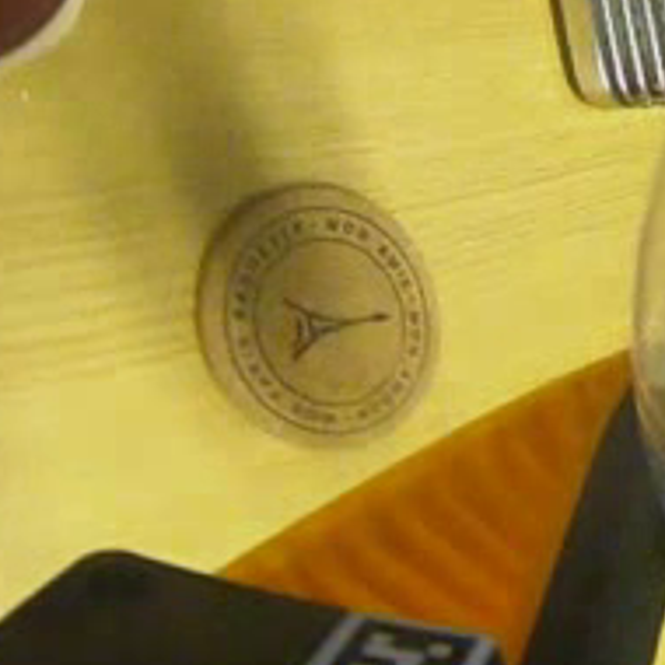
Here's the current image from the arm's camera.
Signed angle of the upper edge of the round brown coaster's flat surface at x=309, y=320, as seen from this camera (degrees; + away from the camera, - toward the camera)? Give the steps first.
Normal (right, down, forward): [0.58, 0.06, -0.81]
Result: -4
